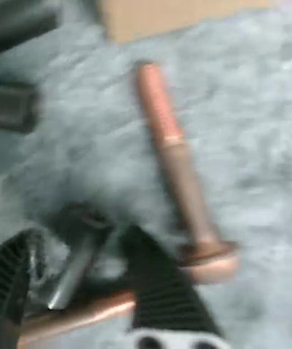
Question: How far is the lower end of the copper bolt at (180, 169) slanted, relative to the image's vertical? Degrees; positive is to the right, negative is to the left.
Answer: 18

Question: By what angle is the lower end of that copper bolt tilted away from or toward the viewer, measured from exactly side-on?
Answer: 8 deg away

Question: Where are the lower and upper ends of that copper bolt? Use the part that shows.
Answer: (217, 281) and (145, 62)

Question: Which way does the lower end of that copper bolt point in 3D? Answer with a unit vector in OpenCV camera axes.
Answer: x=0.31, y=0.95, z=0.10

